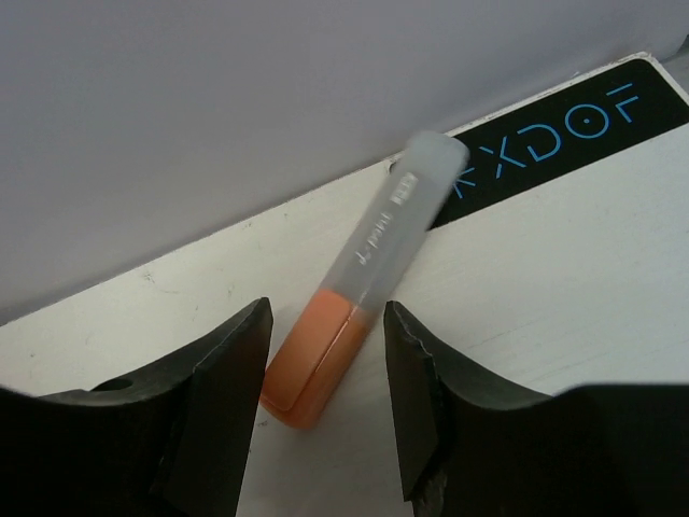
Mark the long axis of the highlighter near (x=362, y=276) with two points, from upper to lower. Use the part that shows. (x=447, y=134) and (x=277, y=418)
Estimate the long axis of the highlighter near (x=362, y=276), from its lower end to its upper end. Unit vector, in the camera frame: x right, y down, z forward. (0.51, -0.82, 0.28)
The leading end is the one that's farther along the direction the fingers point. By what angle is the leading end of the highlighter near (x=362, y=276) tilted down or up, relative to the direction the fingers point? Up by 21 deg.
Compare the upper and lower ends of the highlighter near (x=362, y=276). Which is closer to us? Lower.
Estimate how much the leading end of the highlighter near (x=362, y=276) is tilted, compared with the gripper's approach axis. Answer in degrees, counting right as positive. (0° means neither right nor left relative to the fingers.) 32
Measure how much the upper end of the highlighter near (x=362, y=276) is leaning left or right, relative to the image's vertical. Right by 31 deg.
